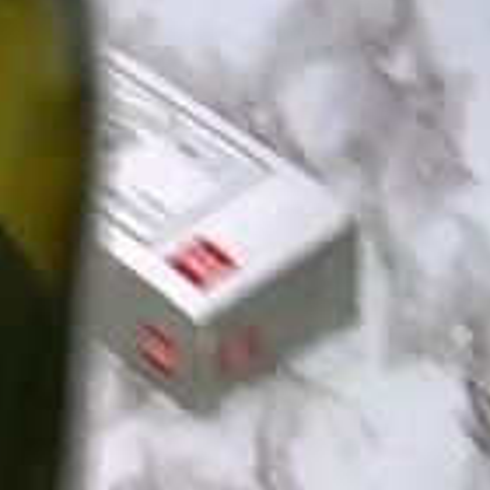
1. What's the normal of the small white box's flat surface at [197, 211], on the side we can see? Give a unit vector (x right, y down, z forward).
[0.09, -0.72, -0.69]
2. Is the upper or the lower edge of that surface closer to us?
the lower edge
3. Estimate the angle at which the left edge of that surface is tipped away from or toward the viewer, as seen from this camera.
toward the viewer by 6 deg
